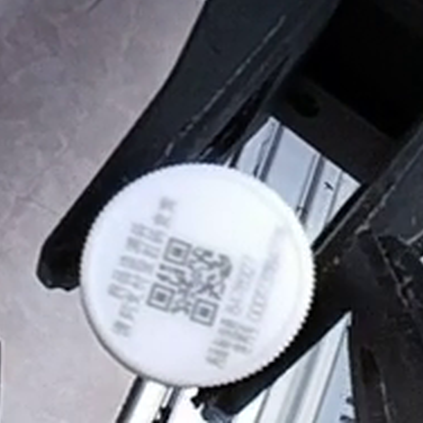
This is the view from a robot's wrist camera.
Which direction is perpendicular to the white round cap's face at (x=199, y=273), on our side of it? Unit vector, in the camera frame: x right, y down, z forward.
x=0.09, y=-0.02, z=-1.00

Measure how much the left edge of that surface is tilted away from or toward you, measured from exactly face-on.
4° toward me

